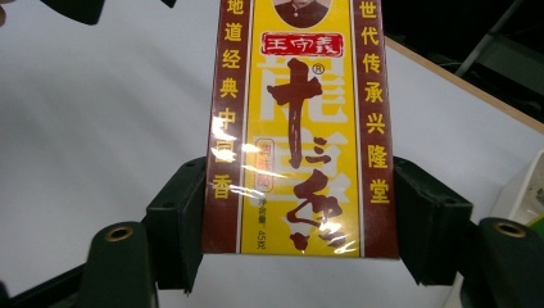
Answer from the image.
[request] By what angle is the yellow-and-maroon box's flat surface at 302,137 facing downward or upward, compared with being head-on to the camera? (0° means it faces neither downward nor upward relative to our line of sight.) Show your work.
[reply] Normal (right, down, forward): [-0.01, -0.26, -0.97]
Result: Up by 18 degrees
